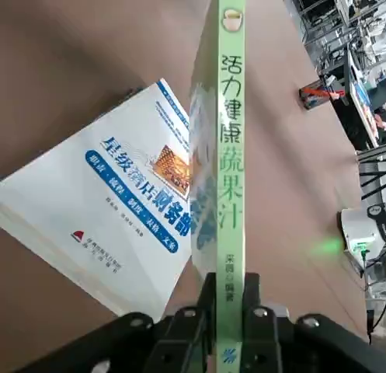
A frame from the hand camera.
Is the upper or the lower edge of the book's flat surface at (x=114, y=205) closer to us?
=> Lower
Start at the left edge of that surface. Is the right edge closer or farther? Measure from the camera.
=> Farther
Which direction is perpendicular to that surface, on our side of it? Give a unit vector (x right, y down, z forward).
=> x=0.69, y=-0.29, z=-0.66
